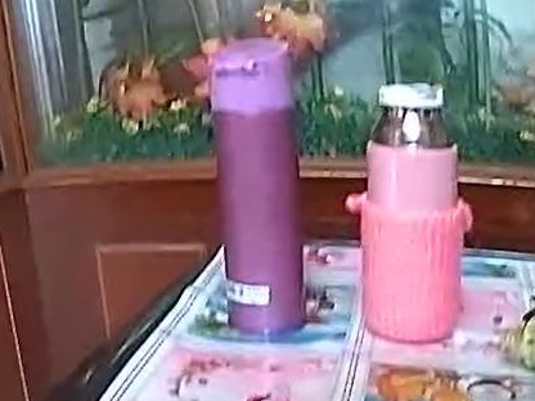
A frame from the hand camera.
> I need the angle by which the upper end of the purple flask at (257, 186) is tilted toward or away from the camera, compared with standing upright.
1° away
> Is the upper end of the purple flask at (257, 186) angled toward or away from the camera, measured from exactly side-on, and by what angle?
11° toward
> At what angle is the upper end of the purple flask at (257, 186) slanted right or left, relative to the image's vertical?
5° left
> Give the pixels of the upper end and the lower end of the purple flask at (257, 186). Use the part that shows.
(242, 38) and (268, 335)
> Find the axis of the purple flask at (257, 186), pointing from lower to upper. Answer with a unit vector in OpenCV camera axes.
(-0.06, -0.98, -0.20)
